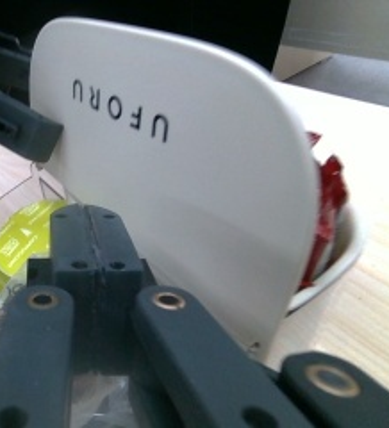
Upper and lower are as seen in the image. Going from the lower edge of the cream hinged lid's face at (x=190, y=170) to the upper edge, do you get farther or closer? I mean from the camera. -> closer
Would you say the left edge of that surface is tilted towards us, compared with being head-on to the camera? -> no
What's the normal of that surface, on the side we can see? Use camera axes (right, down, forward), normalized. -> x=-0.69, y=0.30, z=-0.66
